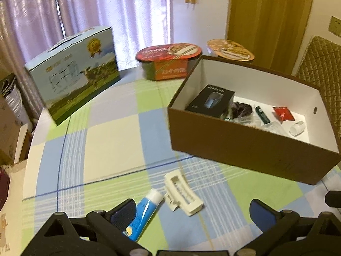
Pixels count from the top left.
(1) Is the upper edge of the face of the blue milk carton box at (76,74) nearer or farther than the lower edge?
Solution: Nearer
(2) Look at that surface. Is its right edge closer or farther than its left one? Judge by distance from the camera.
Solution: Farther
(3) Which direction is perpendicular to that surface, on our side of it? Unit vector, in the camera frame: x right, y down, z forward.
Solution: [0.78, 0.44, -0.46]
